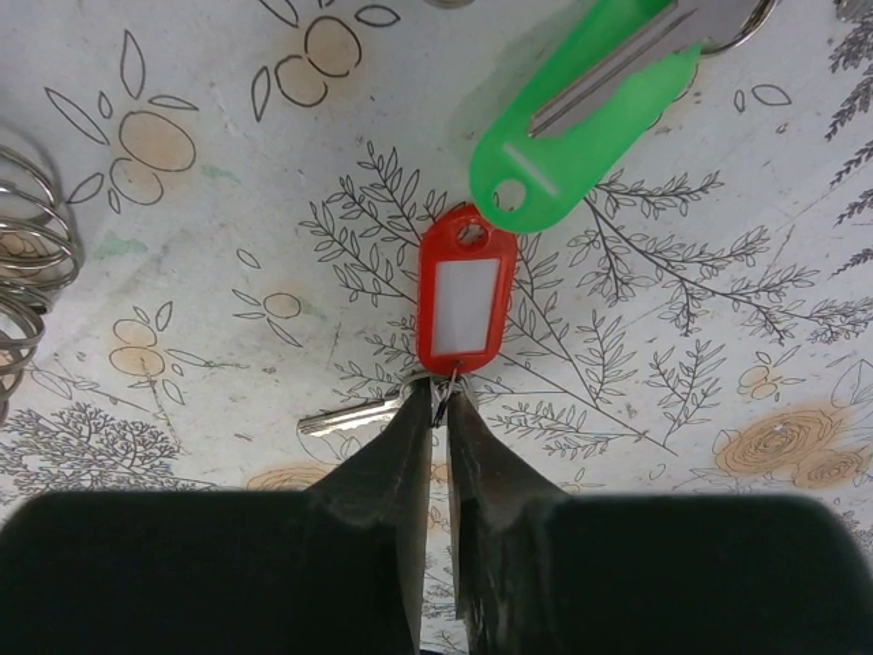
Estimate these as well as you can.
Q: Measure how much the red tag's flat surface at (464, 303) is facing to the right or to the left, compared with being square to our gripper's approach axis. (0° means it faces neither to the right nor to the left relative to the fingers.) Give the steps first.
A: Normal (right, down, forward): x=0.08, y=0.69, z=-0.72
Fingers: x=0.01, y=-0.76, z=0.65
Result: 5 degrees to the right
